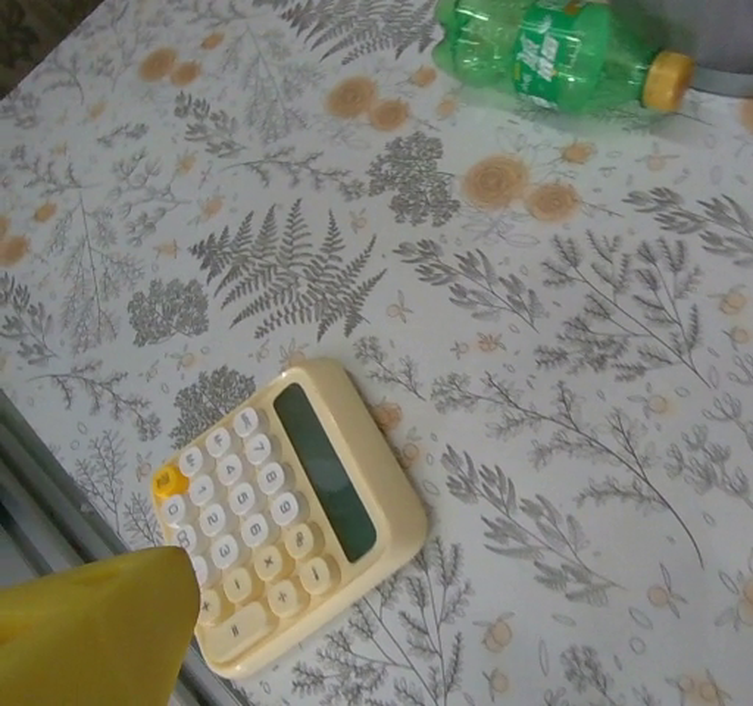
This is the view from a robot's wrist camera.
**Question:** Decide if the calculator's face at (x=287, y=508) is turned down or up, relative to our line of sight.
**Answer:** Up.

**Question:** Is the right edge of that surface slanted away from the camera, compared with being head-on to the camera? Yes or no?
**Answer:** No.

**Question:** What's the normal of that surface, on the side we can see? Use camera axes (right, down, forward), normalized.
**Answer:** (-0.40, -0.37, -0.84)

